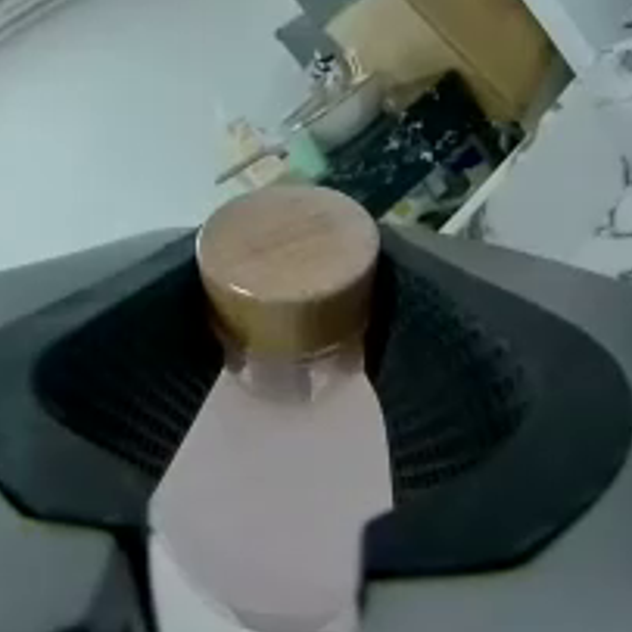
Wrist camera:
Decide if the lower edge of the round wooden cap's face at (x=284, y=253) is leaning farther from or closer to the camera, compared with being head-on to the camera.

closer

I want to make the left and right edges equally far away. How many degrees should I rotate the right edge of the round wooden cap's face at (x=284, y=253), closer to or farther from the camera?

turn it farther from the camera by 3°

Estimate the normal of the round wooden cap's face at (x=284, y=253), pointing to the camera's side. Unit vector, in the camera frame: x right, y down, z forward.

x=0.00, y=-0.47, z=-0.88

